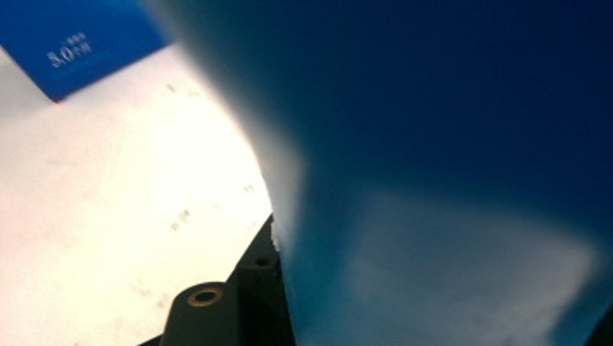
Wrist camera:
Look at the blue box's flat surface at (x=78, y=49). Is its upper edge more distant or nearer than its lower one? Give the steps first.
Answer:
Normal (right, down, forward): x=0.66, y=0.52, z=-0.54
Result: nearer
